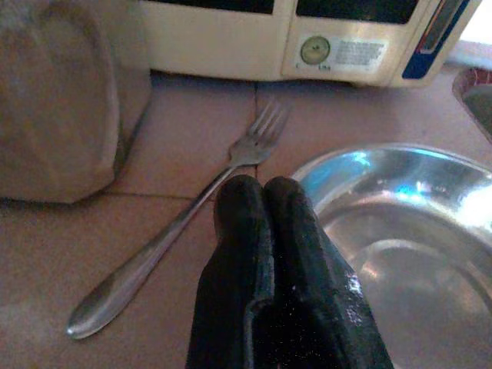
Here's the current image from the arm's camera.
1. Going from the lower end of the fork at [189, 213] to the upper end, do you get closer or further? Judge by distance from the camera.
Further.
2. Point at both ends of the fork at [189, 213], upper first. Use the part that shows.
[287, 109] and [71, 338]
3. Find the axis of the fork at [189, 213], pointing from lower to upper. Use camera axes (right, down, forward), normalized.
[0.53, -0.62, 0.58]
